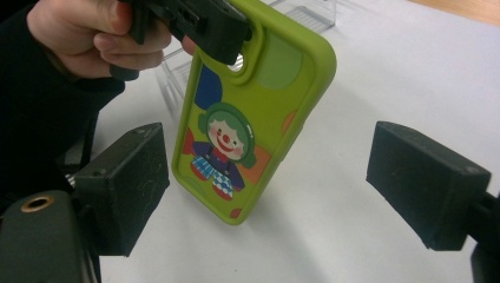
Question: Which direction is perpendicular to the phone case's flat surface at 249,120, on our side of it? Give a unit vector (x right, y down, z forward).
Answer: x=-0.57, y=0.39, z=-0.72

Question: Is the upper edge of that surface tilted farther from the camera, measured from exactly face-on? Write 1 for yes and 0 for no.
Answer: 0

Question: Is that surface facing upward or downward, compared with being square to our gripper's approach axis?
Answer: downward

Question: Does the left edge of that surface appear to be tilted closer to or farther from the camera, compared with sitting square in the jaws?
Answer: farther from the camera

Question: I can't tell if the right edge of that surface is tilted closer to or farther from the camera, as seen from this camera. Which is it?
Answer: closer to the camera

